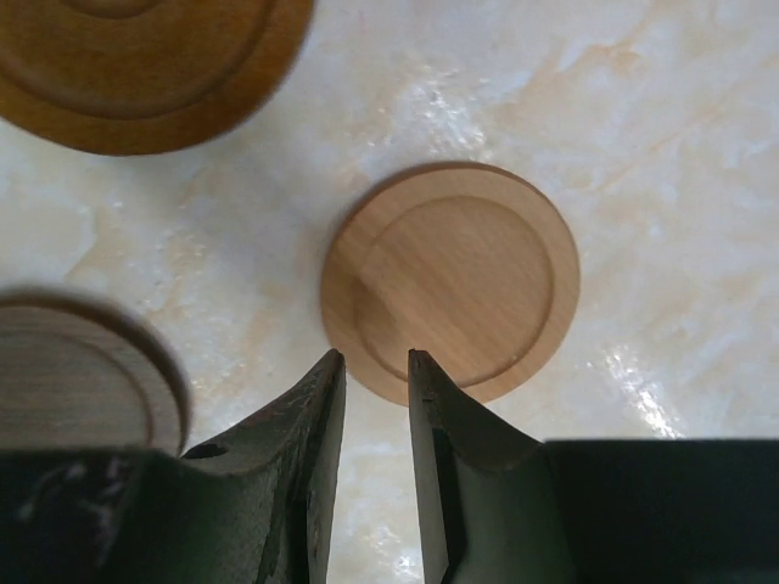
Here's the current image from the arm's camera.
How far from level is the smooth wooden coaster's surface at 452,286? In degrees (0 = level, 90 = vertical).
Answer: 1°.
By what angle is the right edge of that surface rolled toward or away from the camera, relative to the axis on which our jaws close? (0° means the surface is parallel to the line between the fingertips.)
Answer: 6° away from the camera.
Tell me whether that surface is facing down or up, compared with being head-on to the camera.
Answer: Down.
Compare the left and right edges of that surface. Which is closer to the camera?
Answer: The left edge.
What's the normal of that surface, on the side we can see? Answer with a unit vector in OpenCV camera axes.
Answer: [0.11, 0.33, -0.94]
